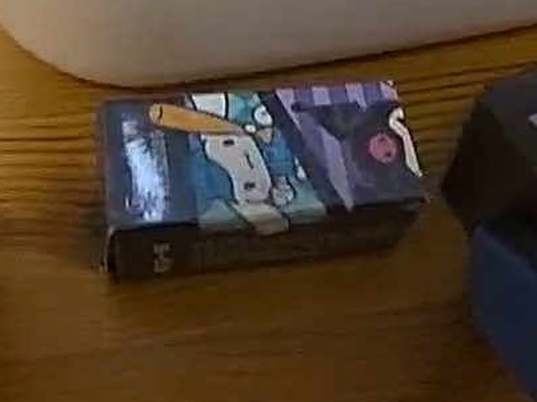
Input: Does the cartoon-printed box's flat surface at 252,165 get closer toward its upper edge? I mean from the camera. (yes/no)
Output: no
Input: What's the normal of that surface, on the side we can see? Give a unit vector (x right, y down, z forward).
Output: [0.09, -0.46, -0.88]
